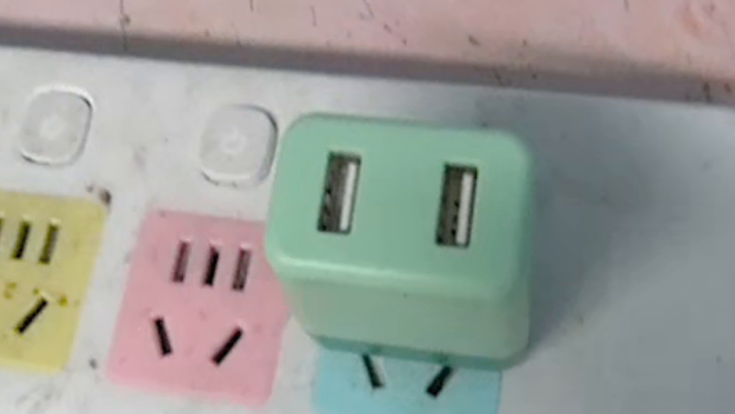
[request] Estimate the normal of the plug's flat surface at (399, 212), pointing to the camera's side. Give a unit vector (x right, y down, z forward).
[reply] (-0.13, -0.31, -0.94)
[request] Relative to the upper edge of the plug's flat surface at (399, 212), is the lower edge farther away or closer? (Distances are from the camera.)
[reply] Closer.
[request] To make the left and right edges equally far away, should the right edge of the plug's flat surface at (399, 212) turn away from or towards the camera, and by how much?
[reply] Turn it 7° away from the camera.
